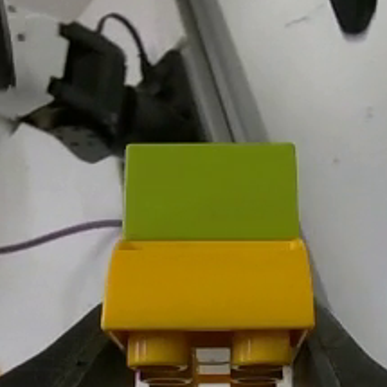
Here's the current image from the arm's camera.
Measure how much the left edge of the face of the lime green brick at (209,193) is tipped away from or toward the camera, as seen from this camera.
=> 2° away.
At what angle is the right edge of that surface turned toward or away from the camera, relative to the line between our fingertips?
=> 1° away.
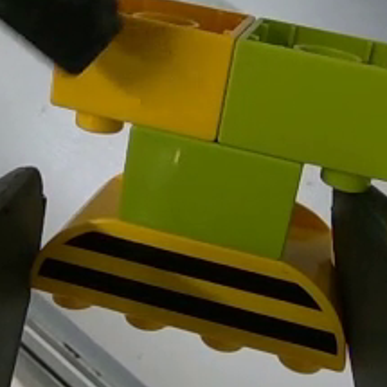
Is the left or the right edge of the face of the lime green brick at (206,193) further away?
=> Left.
